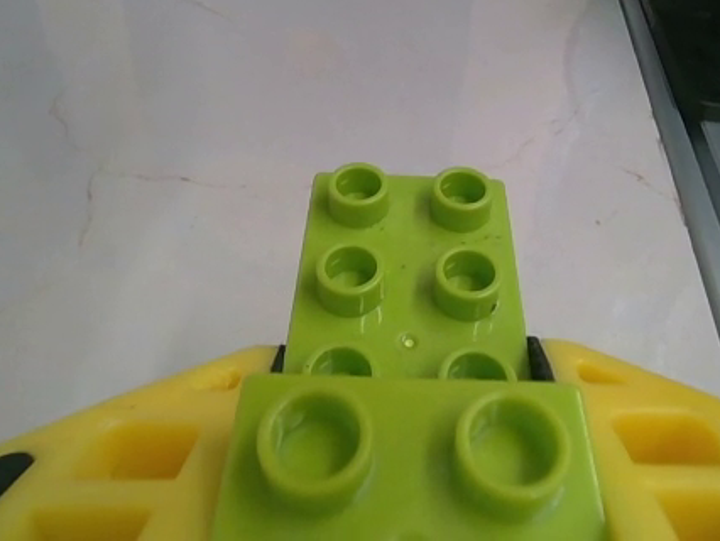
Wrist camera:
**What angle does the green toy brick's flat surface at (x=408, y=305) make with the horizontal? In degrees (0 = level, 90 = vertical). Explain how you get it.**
Normal (right, down, forward): [-0.02, -0.62, -0.79]
Up: [0.03, -0.63, -0.78]
Result: 3 deg.

